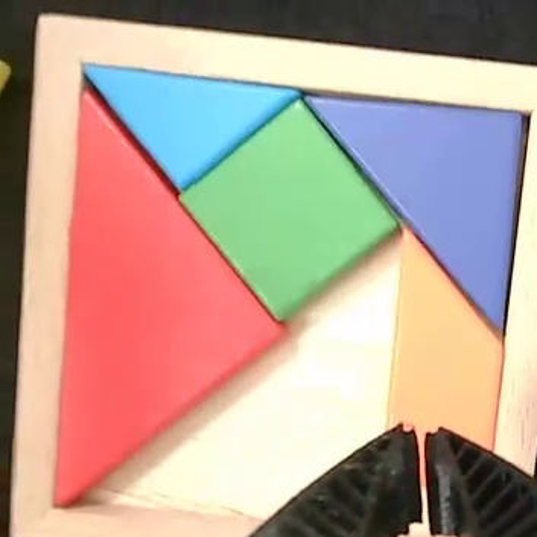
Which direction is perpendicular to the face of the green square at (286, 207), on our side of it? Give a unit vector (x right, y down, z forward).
x=-0.33, y=-0.04, z=-0.94

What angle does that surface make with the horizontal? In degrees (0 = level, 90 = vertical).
2 degrees.

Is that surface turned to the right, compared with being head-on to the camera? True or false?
False.

